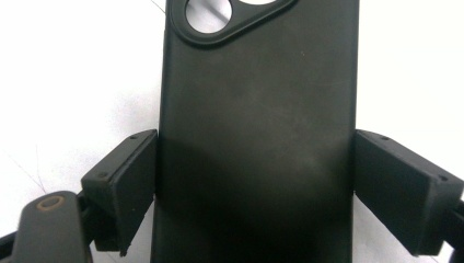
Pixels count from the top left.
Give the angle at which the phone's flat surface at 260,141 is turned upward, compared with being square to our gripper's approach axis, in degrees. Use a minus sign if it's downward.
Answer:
18
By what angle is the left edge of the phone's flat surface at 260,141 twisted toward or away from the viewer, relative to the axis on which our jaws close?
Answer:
2 degrees away from the viewer.
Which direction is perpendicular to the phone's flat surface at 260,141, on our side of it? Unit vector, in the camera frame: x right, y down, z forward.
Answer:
(-0.02, -0.01, -1.00)
